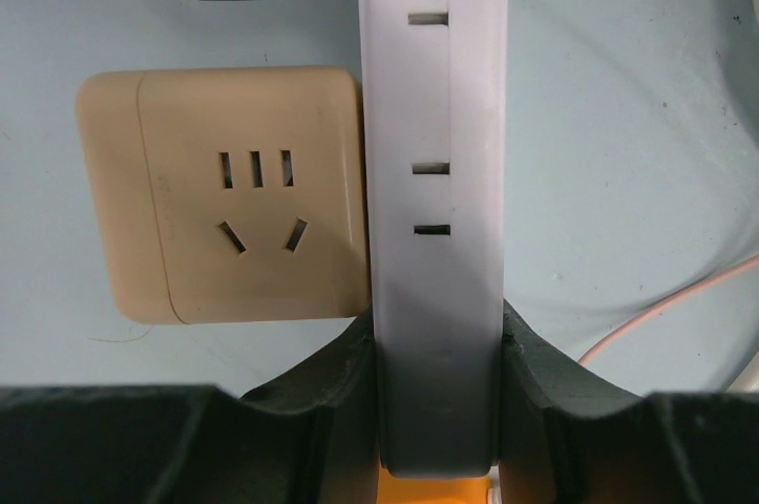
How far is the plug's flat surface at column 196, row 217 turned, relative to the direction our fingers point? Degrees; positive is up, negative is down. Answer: 35
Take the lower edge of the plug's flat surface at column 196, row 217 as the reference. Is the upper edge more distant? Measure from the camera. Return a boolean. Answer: False
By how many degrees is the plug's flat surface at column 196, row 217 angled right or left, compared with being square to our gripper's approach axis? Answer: Right by 3°
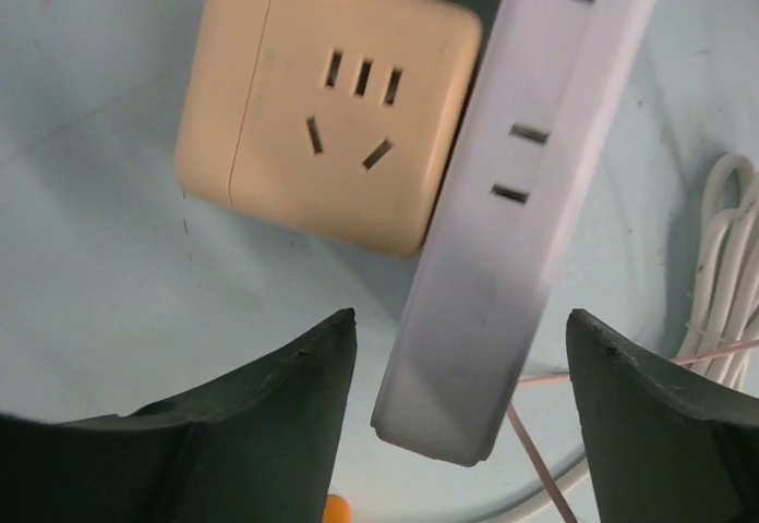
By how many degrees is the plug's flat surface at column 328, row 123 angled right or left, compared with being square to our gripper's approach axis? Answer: Left by 1°
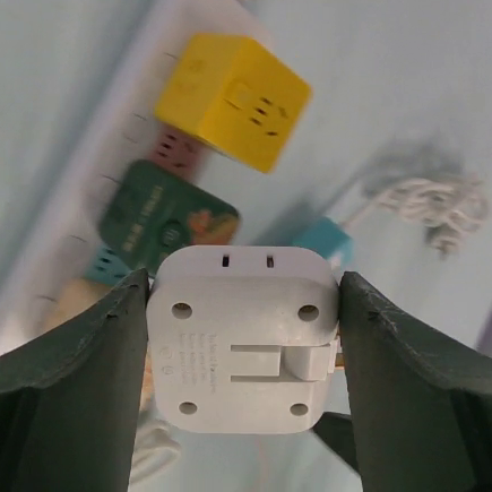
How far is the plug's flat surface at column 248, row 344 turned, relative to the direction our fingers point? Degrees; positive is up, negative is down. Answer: 22
